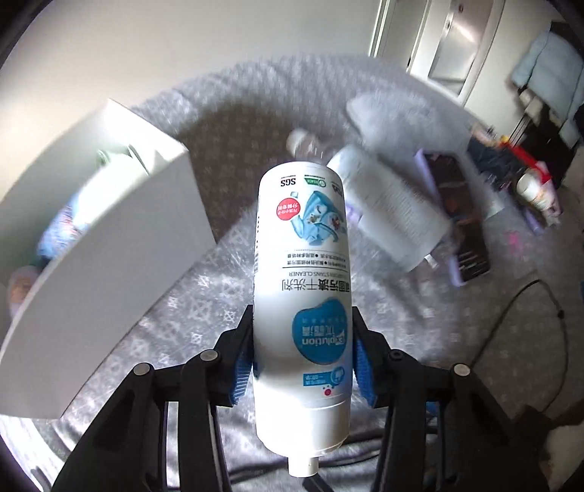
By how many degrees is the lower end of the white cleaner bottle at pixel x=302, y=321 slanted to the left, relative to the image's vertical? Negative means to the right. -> 0
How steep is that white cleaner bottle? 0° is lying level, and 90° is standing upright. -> 12°
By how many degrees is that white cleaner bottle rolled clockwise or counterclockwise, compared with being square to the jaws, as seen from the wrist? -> 0°
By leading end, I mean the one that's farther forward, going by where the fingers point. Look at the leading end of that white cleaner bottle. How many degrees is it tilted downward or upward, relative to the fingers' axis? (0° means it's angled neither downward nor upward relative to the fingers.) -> upward by 60°
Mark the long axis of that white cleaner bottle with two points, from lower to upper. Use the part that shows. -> x=301, y=476 and x=302, y=162
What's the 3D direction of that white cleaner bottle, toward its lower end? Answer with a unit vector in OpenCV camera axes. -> (-0.01, 0.96, -0.28)
